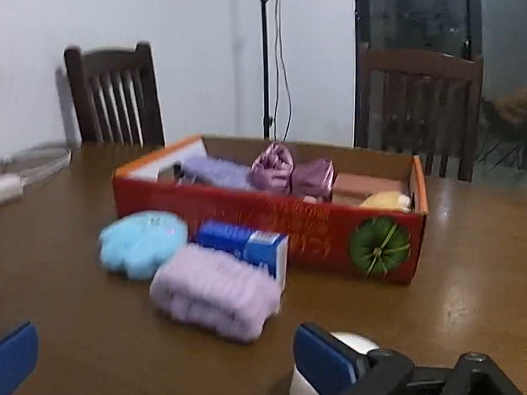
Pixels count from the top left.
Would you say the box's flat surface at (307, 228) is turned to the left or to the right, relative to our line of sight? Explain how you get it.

Normal (right, down, forward): x=-0.30, y=0.32, z=-0.90
Result: Left.

